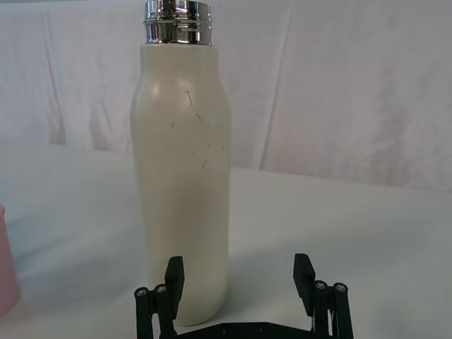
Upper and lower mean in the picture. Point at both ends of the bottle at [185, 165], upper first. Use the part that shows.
[168, 0] and [203, 323]

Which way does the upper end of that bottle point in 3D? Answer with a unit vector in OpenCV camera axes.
x=-0.05, y=-0.95, z=-0.31

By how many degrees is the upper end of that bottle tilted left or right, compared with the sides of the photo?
left by 6°

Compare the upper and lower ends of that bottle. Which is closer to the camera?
the upper end

